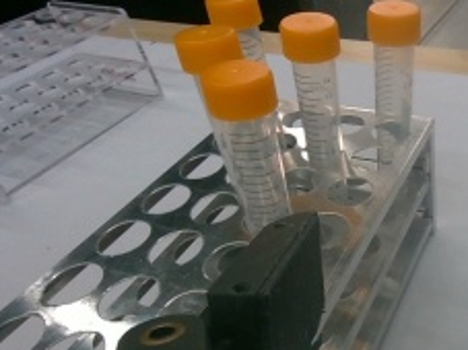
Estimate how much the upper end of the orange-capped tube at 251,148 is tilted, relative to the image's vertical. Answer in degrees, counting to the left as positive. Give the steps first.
Ends: upper 229,60; lower 272,228
Result: 14

